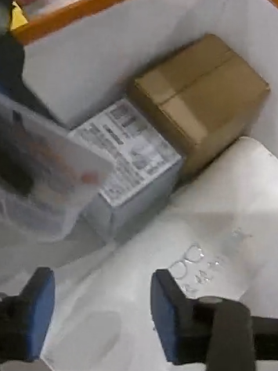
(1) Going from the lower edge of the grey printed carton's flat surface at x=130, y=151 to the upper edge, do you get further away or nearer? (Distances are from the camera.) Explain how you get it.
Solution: Normal (right, down, forward): [0.16, -0.37, -0.91]
Result: Further away.
